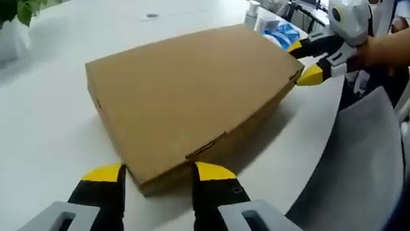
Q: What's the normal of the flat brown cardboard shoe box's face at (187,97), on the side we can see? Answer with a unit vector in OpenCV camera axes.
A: x=0.23, y=-0.57, z=-0.79
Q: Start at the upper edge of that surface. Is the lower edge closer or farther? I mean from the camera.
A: closer
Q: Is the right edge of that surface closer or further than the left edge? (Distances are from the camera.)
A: further
